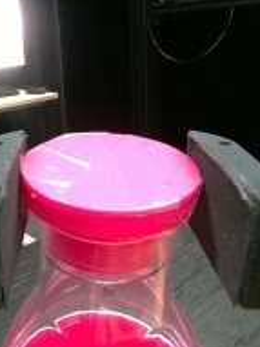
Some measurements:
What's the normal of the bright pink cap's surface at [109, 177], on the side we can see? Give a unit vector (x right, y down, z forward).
(0.06, -0.90, -0.42)

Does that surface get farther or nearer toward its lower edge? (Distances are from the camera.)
Nearer.

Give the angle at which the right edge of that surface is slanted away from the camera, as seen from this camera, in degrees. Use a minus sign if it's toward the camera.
6

